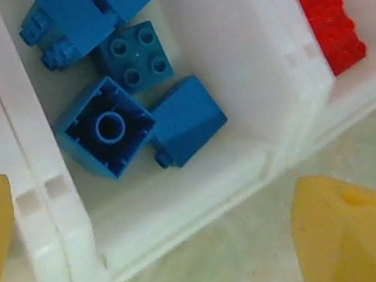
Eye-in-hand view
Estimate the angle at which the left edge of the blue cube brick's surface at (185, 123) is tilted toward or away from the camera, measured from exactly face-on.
28 deg toward
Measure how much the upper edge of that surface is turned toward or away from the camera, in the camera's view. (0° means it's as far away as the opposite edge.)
2 deg away
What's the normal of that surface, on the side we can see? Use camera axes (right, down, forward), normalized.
(0.47, 0.00, -0.88)
